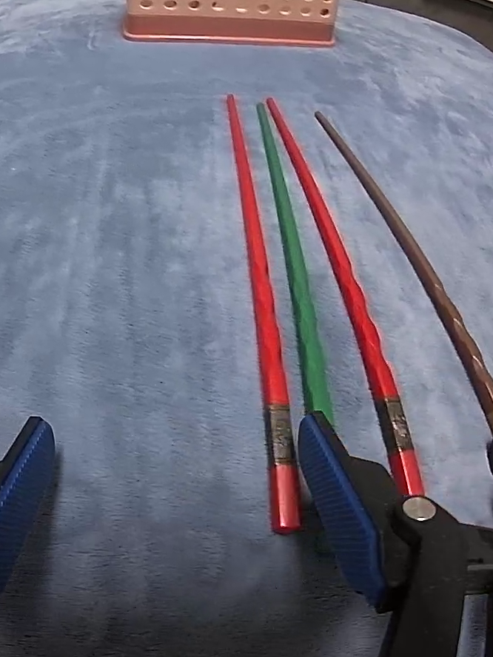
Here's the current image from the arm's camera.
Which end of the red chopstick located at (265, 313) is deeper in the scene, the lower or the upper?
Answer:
the upper end
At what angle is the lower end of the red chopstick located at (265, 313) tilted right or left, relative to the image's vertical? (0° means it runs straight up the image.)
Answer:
right by 7 degrees
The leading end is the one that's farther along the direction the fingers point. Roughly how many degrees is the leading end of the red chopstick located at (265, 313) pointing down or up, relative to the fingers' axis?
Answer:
up by 37 degrees
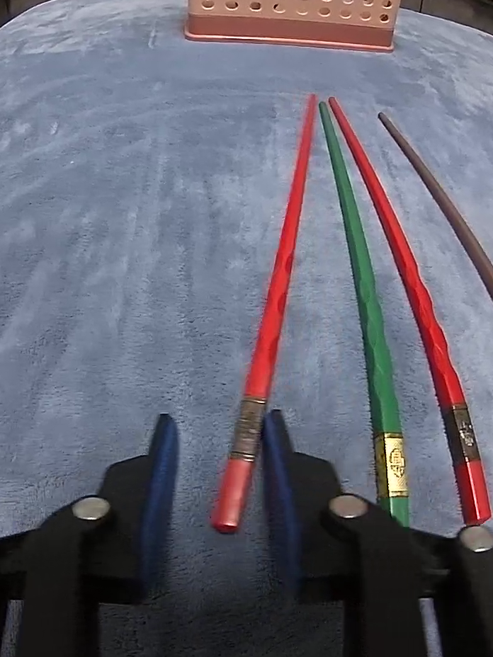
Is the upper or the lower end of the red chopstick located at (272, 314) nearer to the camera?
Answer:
the lower end
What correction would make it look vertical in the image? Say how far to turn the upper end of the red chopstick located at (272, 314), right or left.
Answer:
turn it left by 12 degrees
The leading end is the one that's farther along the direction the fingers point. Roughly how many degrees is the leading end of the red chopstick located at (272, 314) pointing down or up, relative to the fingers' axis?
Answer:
up by 39 degrees
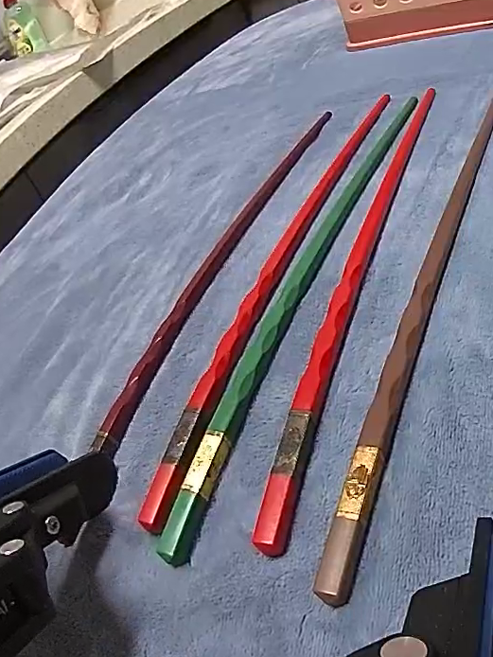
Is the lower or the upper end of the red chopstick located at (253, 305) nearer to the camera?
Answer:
the lower end
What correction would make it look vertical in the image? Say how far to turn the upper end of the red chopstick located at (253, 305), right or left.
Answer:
turn it left by 29 degrees
